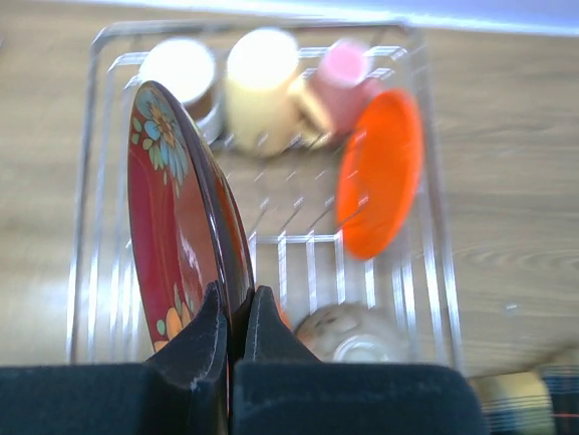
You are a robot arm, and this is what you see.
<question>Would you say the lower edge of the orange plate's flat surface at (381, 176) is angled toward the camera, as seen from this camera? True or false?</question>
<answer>True.</answer>
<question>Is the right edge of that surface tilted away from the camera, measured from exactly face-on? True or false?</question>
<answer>False.</answer>
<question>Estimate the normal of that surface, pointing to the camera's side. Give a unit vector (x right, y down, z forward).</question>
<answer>x=-0.96, y=-0.10, z=-0.25</answer>
